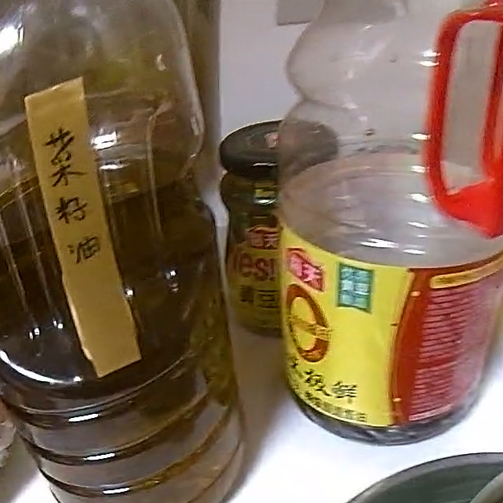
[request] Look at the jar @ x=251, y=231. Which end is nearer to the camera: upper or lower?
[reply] upper
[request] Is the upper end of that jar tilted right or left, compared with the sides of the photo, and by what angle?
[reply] 2° left
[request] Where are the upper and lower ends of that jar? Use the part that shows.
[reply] x=249, y=122 and x=258, y=339
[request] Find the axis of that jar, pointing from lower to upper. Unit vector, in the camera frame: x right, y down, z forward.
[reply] (-0.08, -0.89, -0.45)
